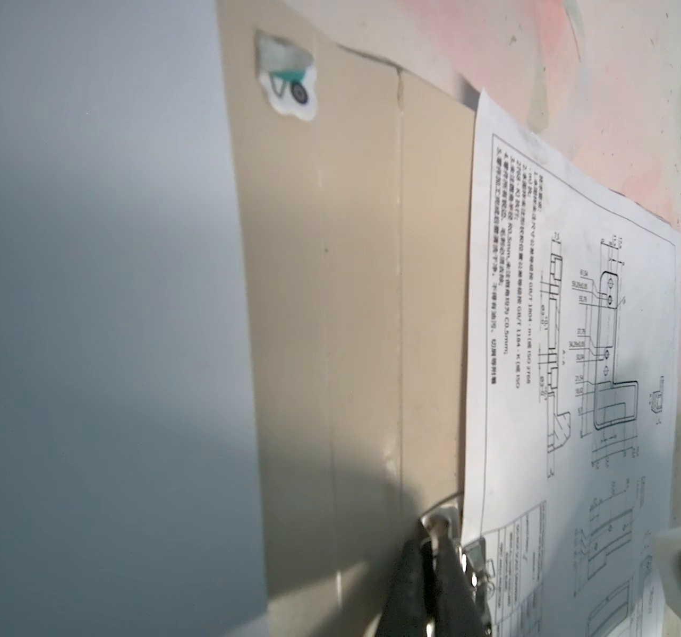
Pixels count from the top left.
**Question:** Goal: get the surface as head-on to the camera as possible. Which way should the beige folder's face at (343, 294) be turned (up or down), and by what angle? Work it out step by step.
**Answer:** Normal (right, down, forward): [0.46, -0.02, -0.89]
Result: Turn it down by 5°.

